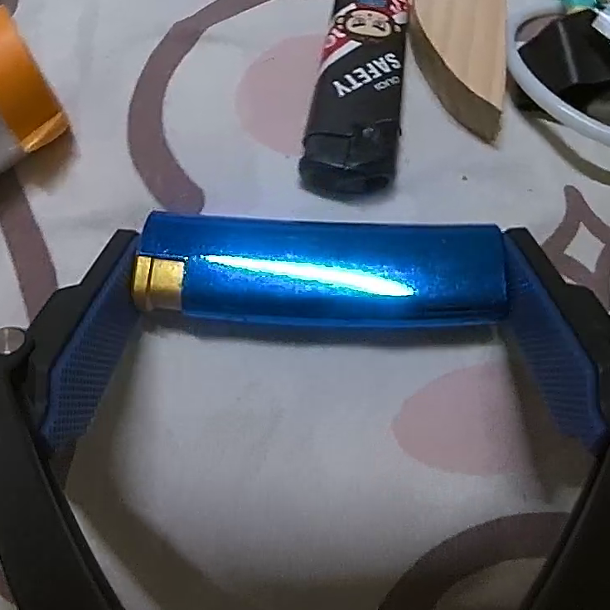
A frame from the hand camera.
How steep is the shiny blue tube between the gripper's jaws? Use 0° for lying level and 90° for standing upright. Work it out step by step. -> Ends: left x=137, y=256; right x=508, y=279
Axis, right to left (right, down, forward): (-0.99, -0.07, 0.07)
Up: (-0.01, -0.25, -0.97)
Result: 2°
